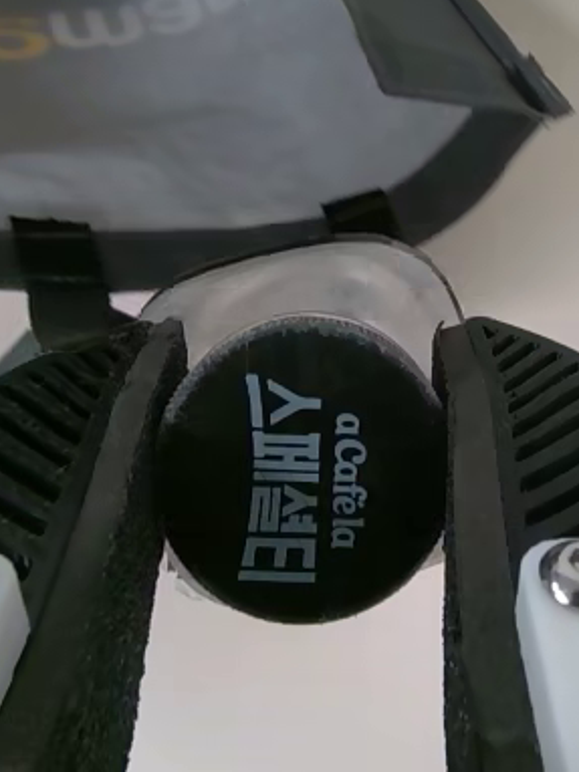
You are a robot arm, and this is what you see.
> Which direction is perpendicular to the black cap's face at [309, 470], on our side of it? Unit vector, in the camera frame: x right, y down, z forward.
x=-0.09, y=0.21, z=-0.97
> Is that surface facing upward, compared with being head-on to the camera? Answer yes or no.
No.
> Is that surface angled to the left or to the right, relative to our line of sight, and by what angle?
4° left.
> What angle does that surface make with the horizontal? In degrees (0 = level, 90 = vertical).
22°.
